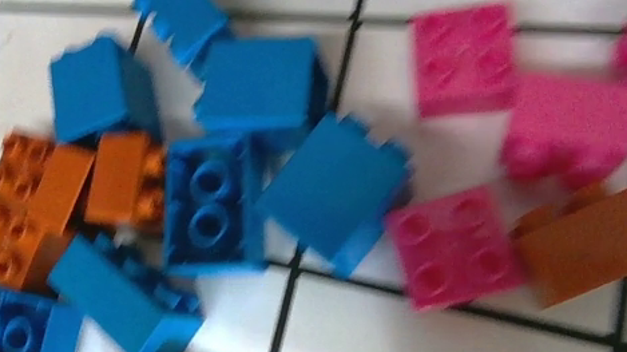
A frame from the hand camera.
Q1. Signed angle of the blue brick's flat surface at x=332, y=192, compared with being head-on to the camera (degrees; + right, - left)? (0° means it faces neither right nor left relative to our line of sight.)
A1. -11

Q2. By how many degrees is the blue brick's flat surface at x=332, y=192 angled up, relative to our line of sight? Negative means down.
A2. 16

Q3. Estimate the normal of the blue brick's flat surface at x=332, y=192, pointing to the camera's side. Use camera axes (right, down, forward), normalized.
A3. (-0.21, -0.31, -0.93)

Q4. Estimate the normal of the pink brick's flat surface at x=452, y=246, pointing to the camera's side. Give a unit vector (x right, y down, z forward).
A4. (-0.22, -0.33, -0.92)

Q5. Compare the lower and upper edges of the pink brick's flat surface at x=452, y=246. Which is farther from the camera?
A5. Upper.

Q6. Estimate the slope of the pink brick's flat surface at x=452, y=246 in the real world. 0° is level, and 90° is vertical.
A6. 2°.

